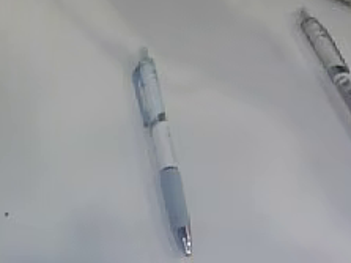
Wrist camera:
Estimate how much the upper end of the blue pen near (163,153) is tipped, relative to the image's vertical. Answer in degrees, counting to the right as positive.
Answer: -14
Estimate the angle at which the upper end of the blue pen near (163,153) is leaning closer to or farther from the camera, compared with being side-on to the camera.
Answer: farther from the camera by 30°
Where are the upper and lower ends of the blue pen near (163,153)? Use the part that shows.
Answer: (138,50) and (189,255)
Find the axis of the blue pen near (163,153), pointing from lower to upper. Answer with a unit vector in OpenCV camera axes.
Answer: x=-0.22, y=-0.83, z=0.51
